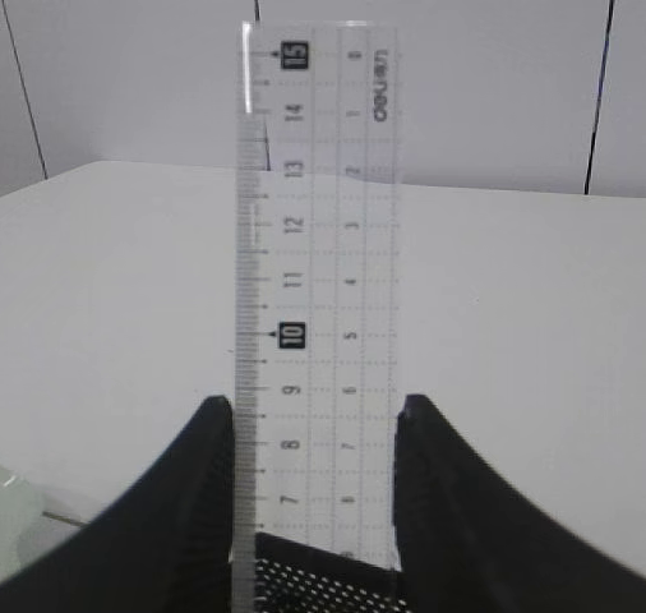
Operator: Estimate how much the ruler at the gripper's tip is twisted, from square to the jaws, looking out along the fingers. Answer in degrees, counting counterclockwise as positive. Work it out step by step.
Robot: Ends: upper (306,23); lower (324,610)
Axis, lower to upper (right, down, forward): (-0.03, -0.99, -0.13)
Fingers: (-0.04, -0.45, 0.89)
Result: 2
